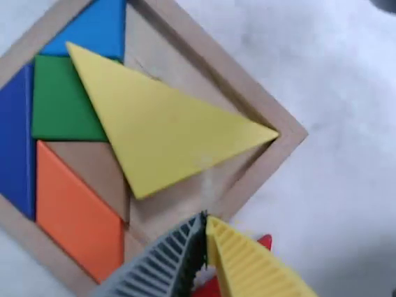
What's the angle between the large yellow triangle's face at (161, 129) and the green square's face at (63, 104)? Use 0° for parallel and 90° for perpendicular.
0°
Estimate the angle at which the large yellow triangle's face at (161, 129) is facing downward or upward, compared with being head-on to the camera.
up by 10°
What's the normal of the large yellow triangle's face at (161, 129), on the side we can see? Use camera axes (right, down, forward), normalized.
(0.02, -0.12, -0.99)
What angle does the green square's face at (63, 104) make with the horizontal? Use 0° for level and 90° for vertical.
2°
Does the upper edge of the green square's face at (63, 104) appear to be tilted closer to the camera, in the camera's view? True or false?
false
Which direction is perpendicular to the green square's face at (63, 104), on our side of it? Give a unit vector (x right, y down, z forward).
(0.02, -0.11, -0.99)
